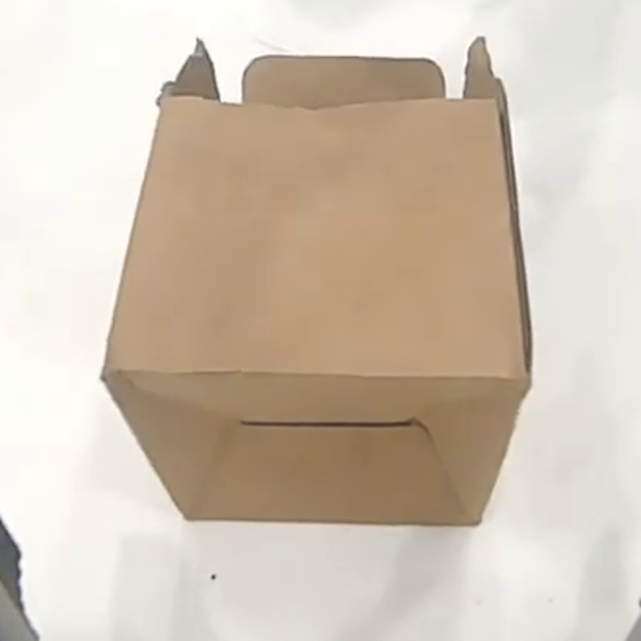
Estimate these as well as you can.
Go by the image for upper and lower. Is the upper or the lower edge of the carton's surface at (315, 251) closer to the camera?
The lower edge.

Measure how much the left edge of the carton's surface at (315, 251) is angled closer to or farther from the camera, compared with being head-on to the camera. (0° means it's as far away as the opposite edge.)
5 degrees farther from the camera.

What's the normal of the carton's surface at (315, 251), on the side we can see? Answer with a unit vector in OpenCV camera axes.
[-0.06, -0.57, -0.82]

